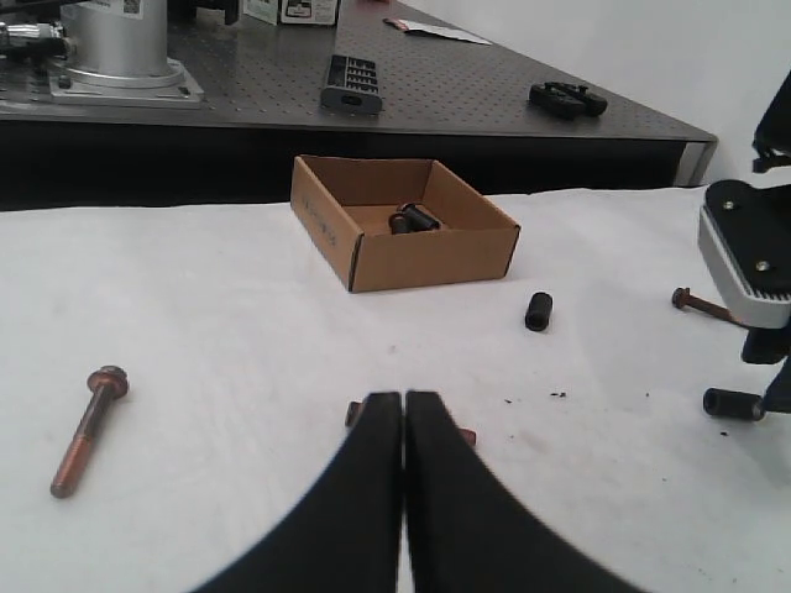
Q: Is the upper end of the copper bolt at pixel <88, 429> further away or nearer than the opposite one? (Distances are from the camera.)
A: further away
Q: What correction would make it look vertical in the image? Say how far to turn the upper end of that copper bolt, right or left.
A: turn it left by 24 degrees
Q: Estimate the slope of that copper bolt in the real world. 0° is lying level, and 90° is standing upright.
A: 5 degrees
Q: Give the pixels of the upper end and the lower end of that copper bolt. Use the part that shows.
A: <116, 366> and <58, 497>
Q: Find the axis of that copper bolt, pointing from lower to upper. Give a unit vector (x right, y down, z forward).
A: [-0.07, -0.61, 0.79]
